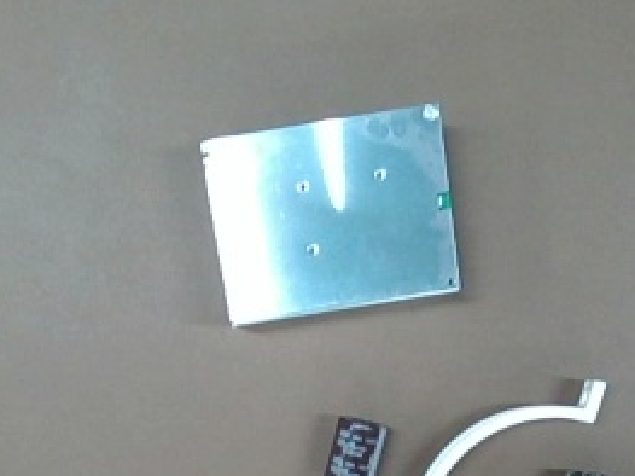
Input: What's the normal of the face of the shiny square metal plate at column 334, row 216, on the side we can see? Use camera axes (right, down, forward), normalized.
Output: (0.00, -0.07, -1.00)
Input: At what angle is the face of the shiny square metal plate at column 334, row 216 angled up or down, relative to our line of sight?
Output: up by 5 degrees
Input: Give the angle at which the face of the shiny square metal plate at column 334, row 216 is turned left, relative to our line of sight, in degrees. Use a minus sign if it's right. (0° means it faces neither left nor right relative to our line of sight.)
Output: -1
